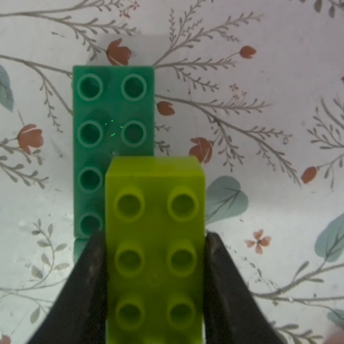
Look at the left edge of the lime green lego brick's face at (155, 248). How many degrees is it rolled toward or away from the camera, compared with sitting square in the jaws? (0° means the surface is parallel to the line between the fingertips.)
1 deg toward the camera.
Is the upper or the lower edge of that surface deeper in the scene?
The lower edge.
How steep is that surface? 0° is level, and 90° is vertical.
2 deg.
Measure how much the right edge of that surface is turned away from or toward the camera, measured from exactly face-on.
0 deg.
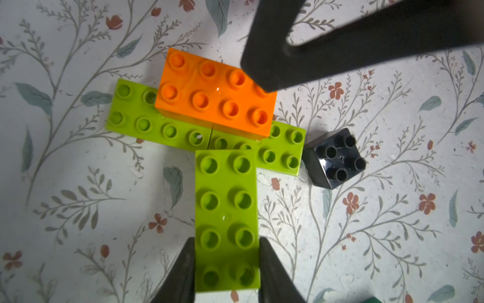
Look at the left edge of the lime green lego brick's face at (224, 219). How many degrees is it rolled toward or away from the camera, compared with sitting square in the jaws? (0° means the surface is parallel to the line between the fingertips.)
5 deg toward the camera.
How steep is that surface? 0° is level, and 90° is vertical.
6 deg.
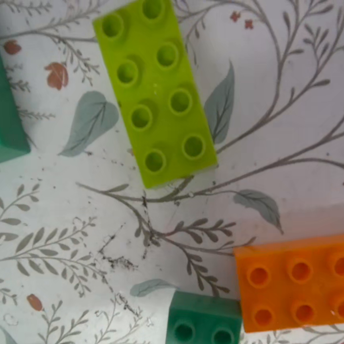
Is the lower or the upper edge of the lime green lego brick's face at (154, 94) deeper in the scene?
The upper edge.
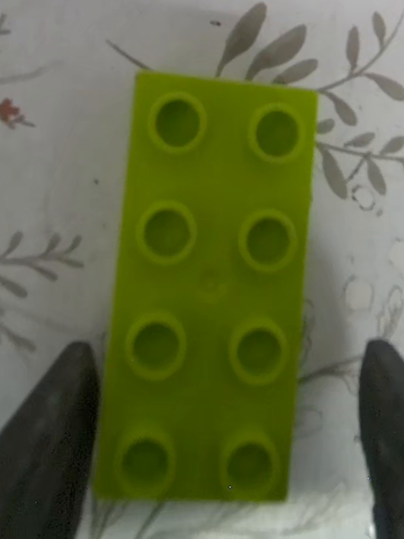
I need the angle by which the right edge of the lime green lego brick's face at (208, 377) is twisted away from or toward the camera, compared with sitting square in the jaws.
6 deg away from the camera.
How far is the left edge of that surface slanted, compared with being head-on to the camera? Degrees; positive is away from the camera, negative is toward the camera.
-4
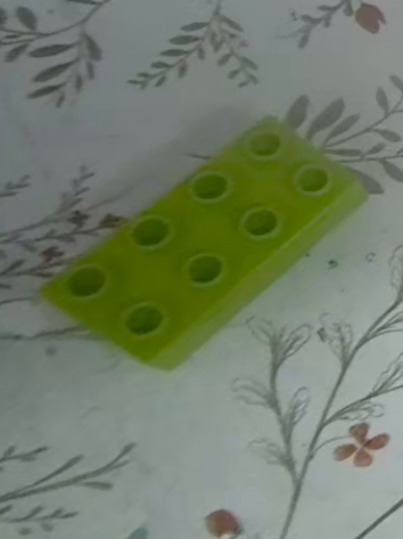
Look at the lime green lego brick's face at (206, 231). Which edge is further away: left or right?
The left edge.
